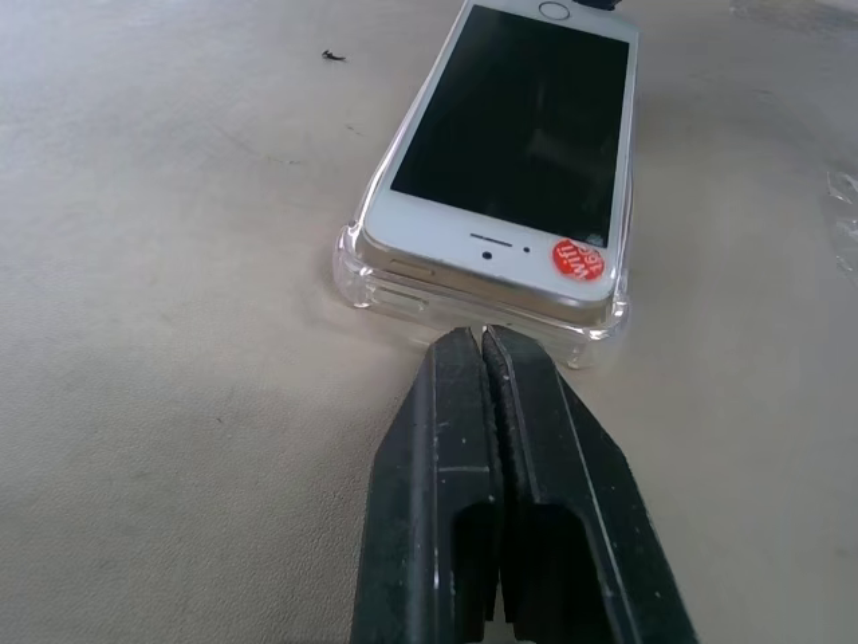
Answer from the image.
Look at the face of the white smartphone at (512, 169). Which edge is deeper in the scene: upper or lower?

upper

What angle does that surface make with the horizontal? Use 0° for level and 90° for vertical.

6°

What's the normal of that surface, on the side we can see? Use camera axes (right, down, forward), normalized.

x=0.10, y=-0.51, z=-0.86

